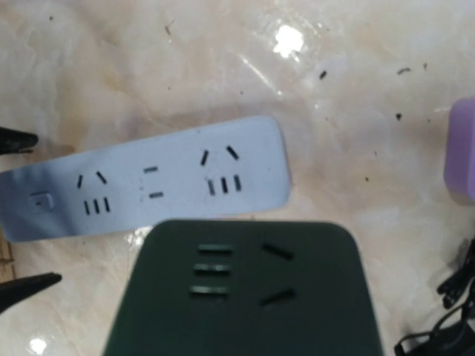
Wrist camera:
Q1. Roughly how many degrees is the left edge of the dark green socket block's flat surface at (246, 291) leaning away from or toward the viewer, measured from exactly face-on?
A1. 1 deg away from the viewer.

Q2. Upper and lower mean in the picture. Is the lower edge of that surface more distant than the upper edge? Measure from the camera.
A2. No.

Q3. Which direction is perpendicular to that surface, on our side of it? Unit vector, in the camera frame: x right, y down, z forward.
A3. (-0.03, -0.86, -0.50)

